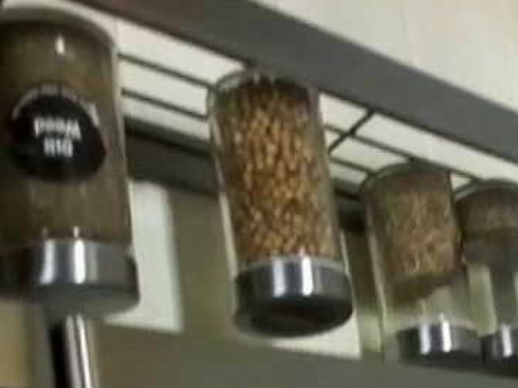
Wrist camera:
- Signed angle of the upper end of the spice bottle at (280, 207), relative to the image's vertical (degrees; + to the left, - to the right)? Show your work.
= Ends: upper (263, 69); lower (296, 336)
Result: 7
